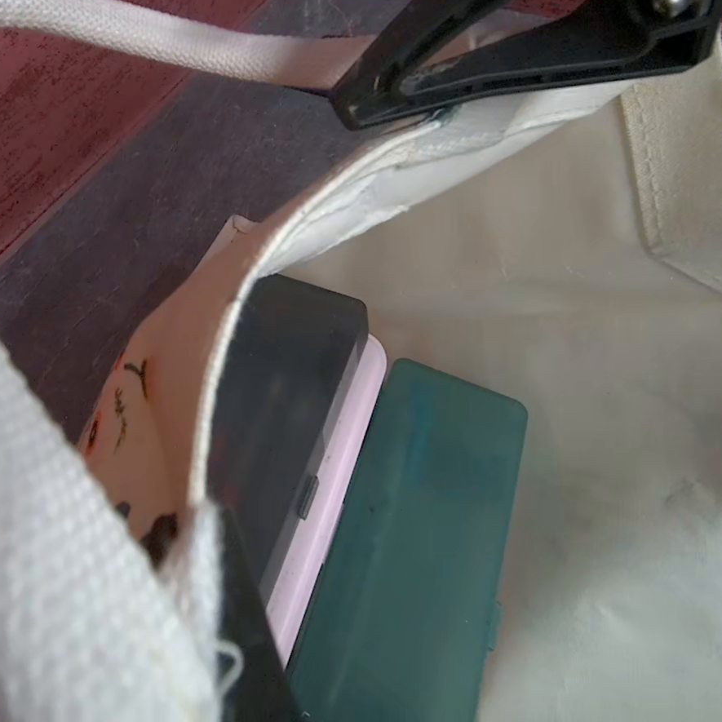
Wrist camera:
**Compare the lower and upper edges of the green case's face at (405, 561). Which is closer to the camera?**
lower

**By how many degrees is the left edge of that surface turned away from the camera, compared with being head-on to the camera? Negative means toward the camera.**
-8

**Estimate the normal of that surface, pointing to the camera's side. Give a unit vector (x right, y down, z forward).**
x=0.08, y=-0.44, z=-0.89

